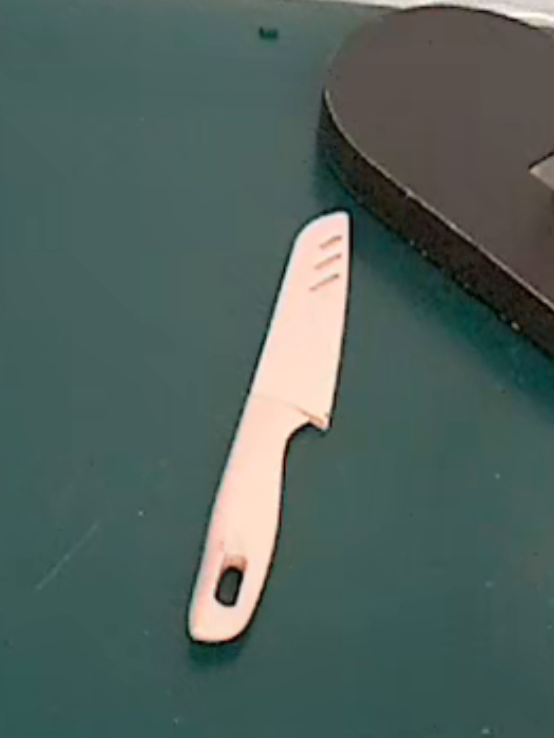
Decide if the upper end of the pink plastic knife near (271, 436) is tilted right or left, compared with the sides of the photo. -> right
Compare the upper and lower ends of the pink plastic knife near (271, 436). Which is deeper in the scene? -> upper
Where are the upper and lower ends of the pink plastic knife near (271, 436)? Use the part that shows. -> (341, 212) and (206, 644)
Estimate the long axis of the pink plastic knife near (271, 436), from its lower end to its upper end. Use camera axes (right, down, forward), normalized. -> x=0.23, y=-0.63, z=0.74
